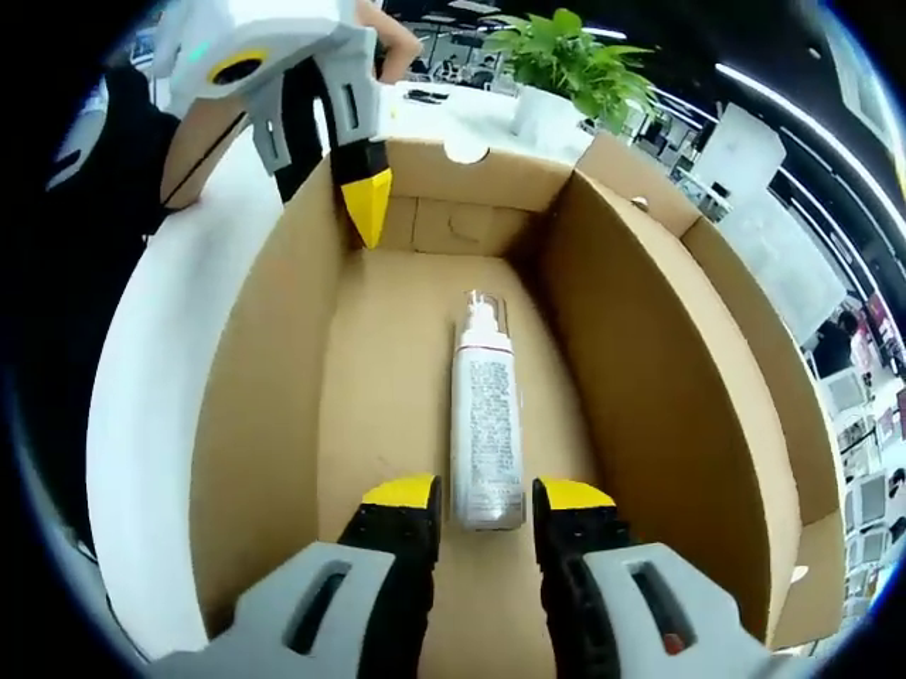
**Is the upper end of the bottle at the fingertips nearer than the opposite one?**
No

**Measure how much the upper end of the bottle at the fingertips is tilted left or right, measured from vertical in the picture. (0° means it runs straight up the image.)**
2 deg left

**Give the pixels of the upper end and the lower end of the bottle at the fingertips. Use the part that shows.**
(482, 291) and (489, 529)

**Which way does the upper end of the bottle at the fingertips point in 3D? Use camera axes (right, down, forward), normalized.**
[0.03, -0.80, 0.60]

